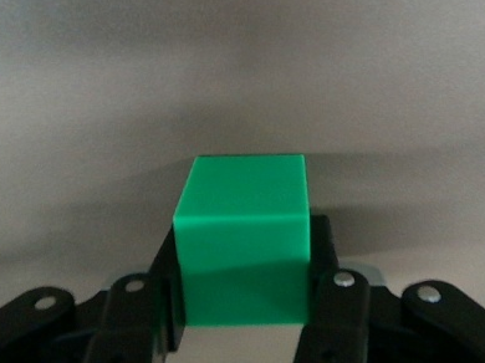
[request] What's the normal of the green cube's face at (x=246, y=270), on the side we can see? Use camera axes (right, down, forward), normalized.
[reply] [-0.09, 0.43, -0.90]
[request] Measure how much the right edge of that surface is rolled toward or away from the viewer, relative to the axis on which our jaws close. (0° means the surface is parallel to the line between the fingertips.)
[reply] Toward by 1 deg.
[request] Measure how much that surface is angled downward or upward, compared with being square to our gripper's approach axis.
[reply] Down by 6 deg.
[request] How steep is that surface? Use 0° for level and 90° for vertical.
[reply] 4 deg.
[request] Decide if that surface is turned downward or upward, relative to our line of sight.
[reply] Down.
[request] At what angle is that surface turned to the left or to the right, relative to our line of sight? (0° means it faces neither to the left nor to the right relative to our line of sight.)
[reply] Left by 5 deg.
